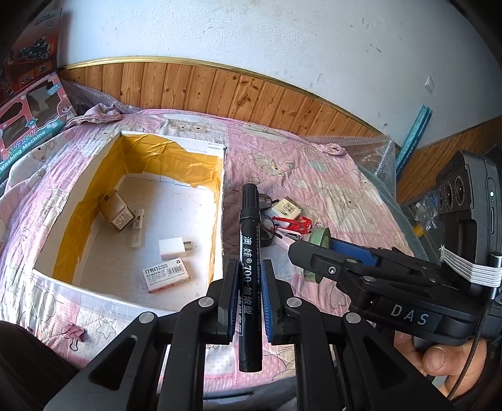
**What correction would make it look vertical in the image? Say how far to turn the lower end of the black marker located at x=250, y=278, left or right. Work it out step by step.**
Ends: lower x=250, y=372; upper x=249, y=183
Result: 0°

